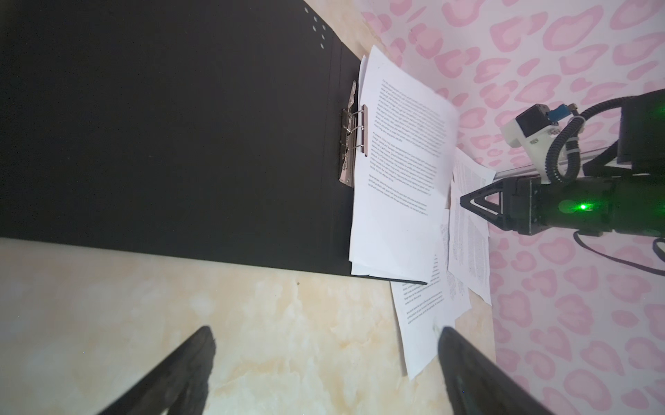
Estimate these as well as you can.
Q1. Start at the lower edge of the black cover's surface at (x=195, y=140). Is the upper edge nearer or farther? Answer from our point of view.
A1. farther

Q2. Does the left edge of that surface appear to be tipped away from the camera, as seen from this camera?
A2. no

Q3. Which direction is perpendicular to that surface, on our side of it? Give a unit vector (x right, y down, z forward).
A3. [0.71, -0.17, -0.68]

